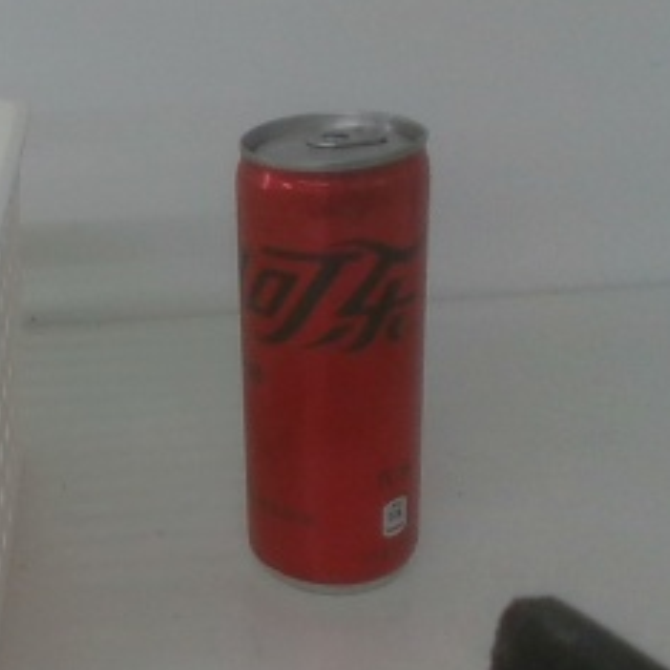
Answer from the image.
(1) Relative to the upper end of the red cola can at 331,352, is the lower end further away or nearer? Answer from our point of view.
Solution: Further away
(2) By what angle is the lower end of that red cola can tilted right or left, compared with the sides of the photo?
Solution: 1° right
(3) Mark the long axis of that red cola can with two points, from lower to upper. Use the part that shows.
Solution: 335,587 and 328,114
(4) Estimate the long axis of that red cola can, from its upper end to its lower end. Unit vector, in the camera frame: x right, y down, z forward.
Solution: x=0.02, y=0.89, z=0.46
